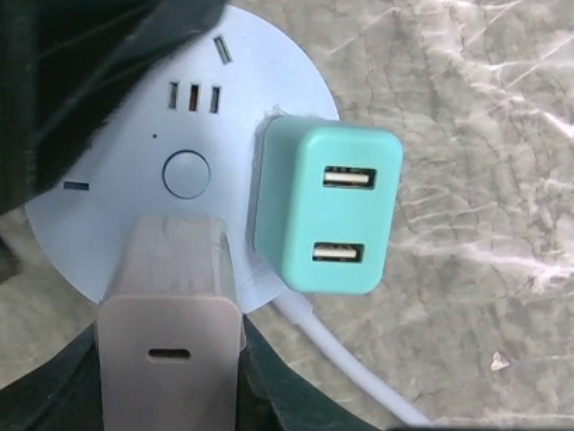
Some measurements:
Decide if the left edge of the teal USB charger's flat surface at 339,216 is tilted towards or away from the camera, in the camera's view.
Towards.
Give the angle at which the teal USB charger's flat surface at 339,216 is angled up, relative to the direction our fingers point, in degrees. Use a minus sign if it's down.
32
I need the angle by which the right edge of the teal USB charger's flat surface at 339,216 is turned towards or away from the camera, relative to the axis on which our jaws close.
Away by 8 degrees.
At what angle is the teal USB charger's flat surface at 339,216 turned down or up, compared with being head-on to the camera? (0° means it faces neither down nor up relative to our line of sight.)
Down by 15 degrees.
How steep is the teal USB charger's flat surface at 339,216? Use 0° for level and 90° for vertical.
3 degrees.
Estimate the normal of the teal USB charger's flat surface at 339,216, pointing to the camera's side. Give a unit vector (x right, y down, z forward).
[0.28, 0.24, -0.93]
